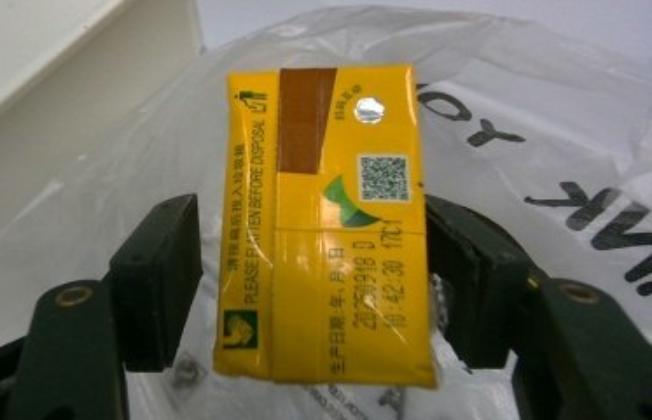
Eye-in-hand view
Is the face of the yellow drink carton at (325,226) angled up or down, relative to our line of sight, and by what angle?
Up by 12°
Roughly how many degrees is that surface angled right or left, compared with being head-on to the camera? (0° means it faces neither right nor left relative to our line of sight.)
Right by 4°
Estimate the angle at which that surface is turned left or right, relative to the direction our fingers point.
Left by 4°
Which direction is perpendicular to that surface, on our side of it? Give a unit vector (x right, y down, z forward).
x=0.06, y=-0.25, z=-0.97
